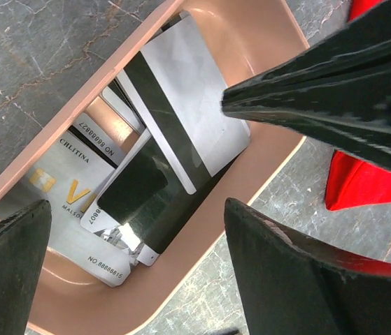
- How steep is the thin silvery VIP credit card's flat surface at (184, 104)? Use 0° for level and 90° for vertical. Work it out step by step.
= Normal (right, down, forward): x=0.52, y=0.18, z=-0.83
Up: x=0.51, y=0.23, z=-0.83
Result: 3°
